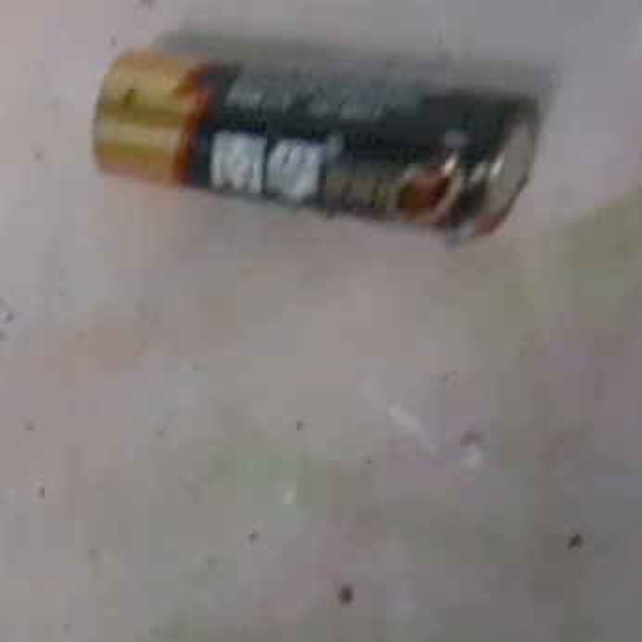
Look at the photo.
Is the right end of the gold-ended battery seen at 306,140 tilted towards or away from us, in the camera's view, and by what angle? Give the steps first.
Ends: right 529,170; left 96,112
Axis, left to right (right, down, forward): (0.88, 0.24, -0.41)
Result: 27° towards
